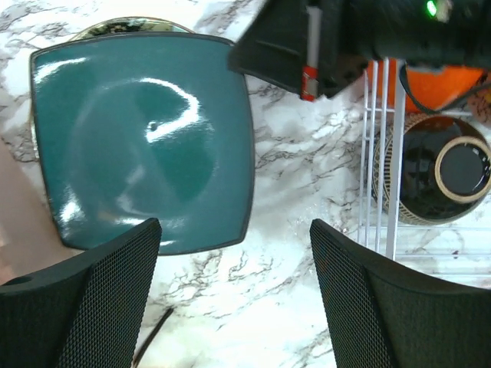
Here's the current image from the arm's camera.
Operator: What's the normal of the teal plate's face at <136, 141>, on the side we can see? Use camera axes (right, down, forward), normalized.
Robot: [0.11, 0.11, -0.99]
